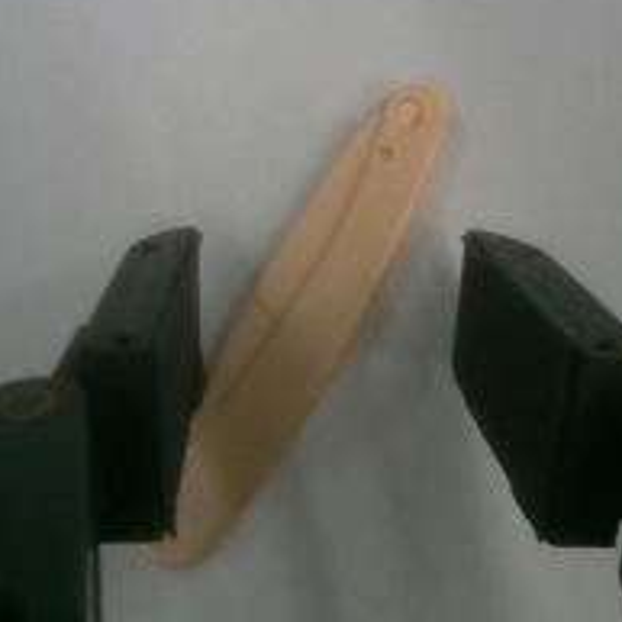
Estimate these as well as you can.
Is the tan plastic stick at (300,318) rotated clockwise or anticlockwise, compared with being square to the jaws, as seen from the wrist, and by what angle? 29° clockwise
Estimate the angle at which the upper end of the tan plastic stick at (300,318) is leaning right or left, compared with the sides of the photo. 28° right
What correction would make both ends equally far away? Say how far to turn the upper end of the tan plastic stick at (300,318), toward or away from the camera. turn it 6° away from the camera
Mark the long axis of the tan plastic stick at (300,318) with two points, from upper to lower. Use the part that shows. (427,83) and (165,567)
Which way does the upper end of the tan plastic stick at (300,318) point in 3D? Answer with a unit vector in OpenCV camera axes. (0.48, -0.88, -0.07)
